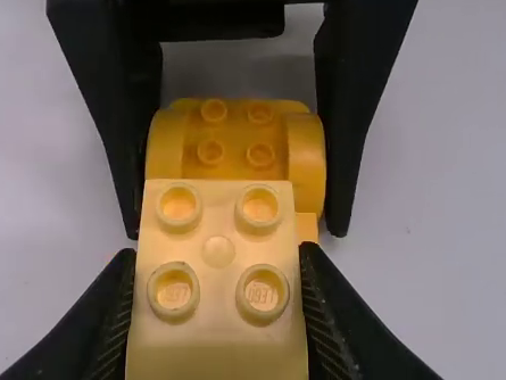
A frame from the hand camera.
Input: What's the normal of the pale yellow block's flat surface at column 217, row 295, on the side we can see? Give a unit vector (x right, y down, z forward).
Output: [0.03, -0.40, -0.92]
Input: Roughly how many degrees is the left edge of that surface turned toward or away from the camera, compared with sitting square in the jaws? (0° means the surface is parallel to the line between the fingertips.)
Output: 2° away.
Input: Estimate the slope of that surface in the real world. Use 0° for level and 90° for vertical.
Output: 1°.
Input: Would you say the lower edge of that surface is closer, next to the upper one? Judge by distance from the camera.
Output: Yes.
